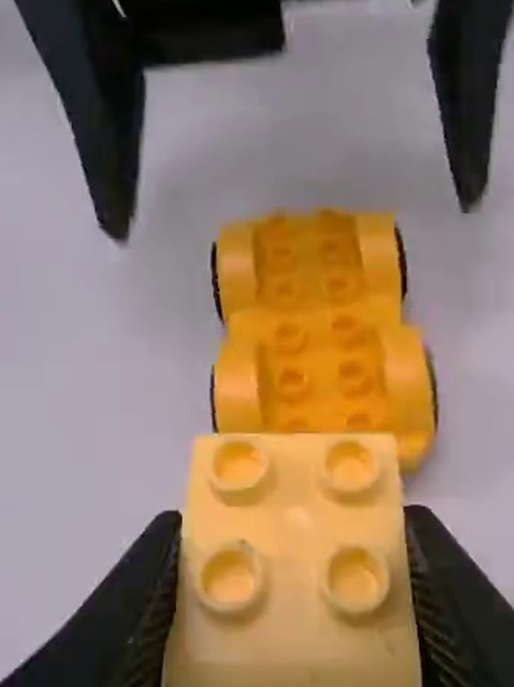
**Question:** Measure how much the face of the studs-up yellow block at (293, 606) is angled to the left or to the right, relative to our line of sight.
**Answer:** 2° left

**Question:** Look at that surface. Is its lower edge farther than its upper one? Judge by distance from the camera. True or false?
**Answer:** False

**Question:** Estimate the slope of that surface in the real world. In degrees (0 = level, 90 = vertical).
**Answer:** 4°

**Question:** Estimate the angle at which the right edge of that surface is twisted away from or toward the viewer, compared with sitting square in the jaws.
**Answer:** 1° toward

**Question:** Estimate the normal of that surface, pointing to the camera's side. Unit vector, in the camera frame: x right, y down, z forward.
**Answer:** [-0.08, -0.63, -0.77]

